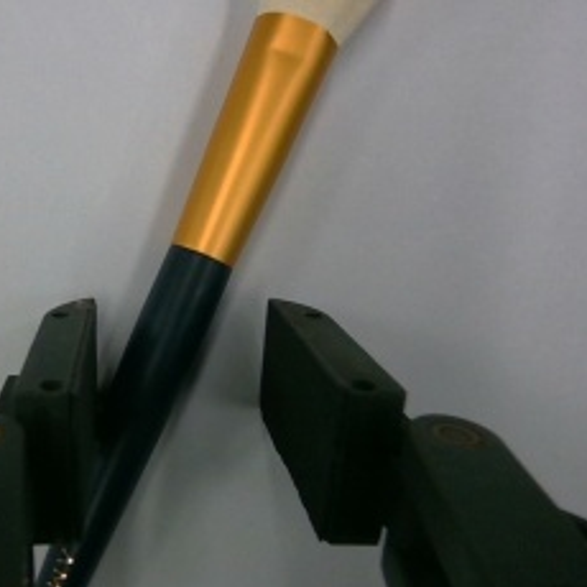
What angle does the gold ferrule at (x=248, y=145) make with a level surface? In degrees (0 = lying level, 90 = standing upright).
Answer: 1 deg
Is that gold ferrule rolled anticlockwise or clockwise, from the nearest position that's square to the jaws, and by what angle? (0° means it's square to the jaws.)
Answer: clockwise by 24 deg
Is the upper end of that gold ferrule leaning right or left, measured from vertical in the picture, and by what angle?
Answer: right by 23 deg
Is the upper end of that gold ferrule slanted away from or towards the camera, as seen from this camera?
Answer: away
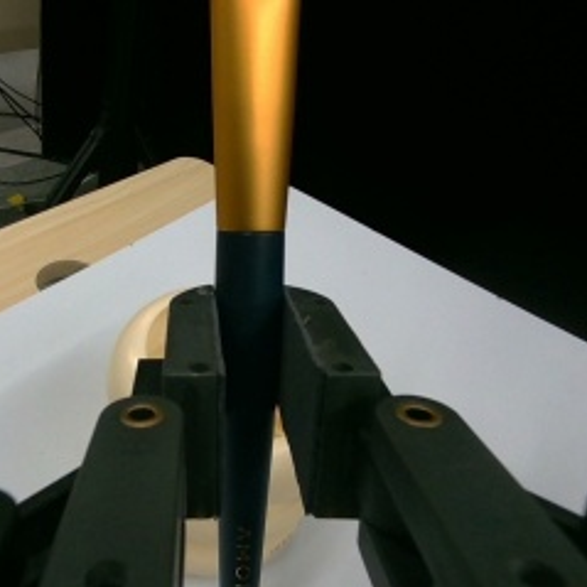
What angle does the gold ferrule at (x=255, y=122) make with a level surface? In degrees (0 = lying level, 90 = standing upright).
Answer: 66 deg
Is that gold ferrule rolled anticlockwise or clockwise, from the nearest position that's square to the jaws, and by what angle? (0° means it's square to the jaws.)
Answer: clockwise by 1 deg
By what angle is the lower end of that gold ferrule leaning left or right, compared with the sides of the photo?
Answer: left by 2 deg
